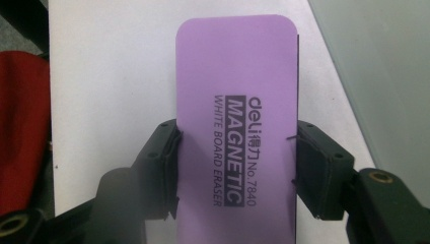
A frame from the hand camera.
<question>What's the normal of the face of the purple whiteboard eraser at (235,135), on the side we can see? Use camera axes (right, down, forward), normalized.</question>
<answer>(-0.12, -0.01, -0.99)</answer>
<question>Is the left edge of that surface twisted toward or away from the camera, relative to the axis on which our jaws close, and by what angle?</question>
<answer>away by 8°</answer>
